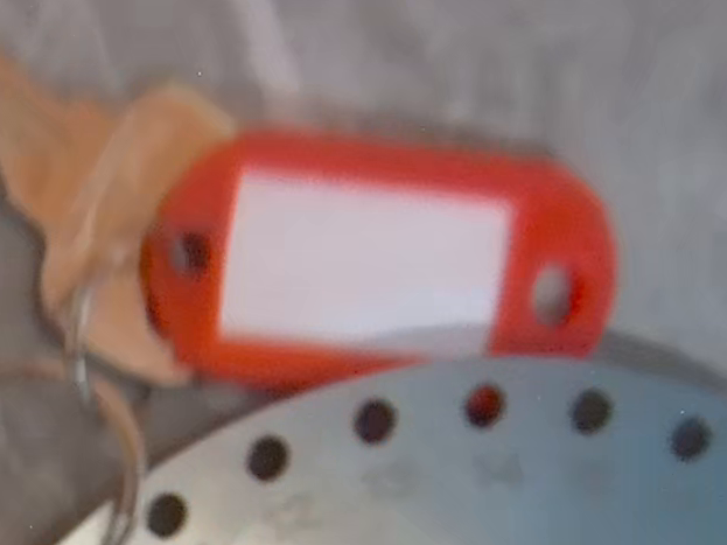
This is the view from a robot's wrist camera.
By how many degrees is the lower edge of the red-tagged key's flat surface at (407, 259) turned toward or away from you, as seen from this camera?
toward by 9°

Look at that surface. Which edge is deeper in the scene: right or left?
right

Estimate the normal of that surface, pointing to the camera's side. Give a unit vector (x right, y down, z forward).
x=0.50, y=-0.13, z=-0.86

